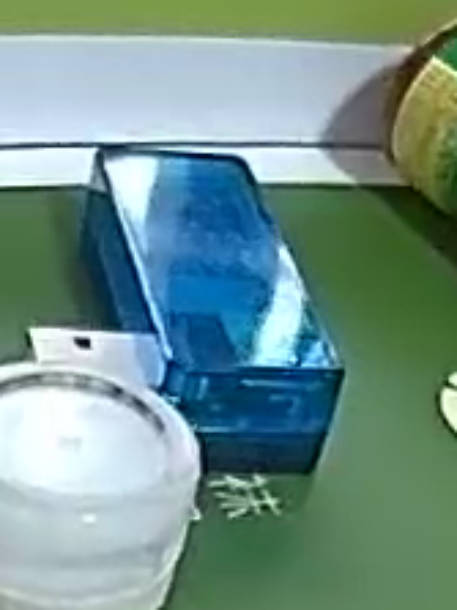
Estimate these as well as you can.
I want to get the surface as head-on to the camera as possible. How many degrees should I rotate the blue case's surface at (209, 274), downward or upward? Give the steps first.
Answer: Normal (right, down, forward): (0.17, -0.81, -0.55)
Result: turn it 57° down
